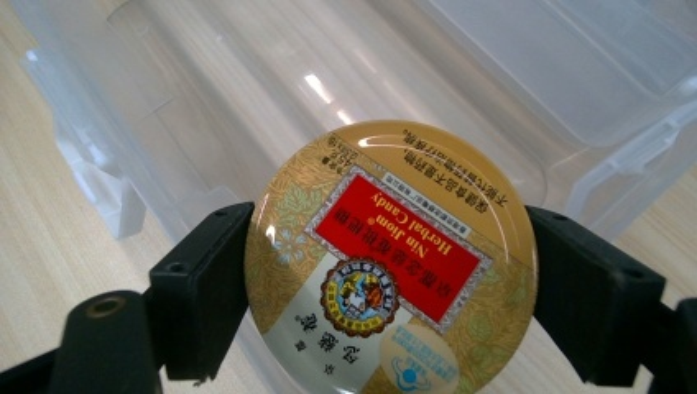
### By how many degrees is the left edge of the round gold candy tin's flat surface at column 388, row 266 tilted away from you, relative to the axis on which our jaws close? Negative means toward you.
3

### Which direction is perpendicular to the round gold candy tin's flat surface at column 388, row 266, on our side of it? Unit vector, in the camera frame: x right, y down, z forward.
(-0.05, -0.20, -0.98)

